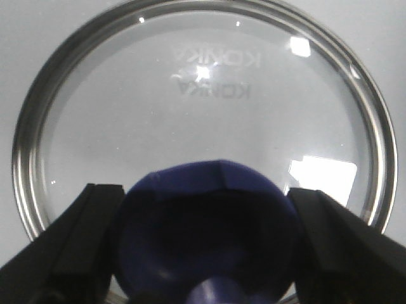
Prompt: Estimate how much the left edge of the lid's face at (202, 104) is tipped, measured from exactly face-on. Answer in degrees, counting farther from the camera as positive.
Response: 0

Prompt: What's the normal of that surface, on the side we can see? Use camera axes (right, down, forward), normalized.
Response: [-0.01, 0.27, -0.96]

